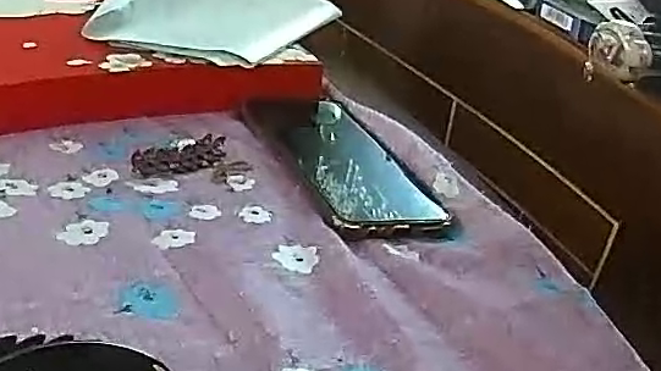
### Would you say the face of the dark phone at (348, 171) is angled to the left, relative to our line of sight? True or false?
false

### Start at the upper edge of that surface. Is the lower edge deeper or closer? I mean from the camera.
closer

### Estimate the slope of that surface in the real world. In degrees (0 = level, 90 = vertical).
3°

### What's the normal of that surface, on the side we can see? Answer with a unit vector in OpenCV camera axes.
[0.13, -0.85, -0.51]

